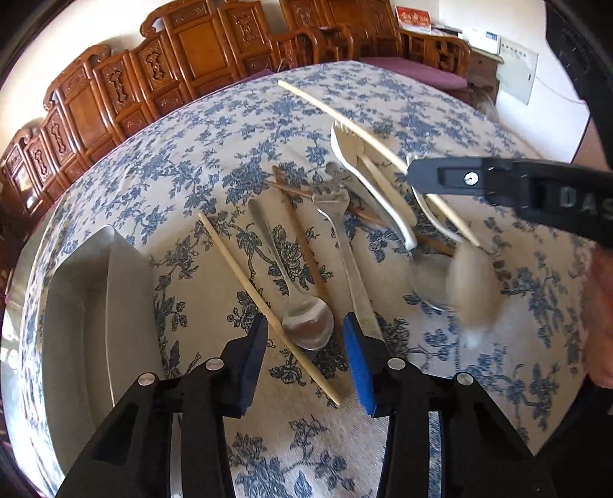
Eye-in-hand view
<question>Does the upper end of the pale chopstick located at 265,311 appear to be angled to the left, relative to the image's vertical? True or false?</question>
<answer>true</answer>
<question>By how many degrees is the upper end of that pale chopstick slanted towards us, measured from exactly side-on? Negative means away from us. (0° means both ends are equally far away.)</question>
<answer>-34</answer>
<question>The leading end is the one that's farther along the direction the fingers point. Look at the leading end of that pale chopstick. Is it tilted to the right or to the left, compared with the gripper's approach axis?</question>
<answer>to the left</answer>
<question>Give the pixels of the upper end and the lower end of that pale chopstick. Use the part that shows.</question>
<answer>200,211 and 340,404</answer>
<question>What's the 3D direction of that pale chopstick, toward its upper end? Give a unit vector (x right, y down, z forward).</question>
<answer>[-0.61, -0.60, 0.52]</answer>
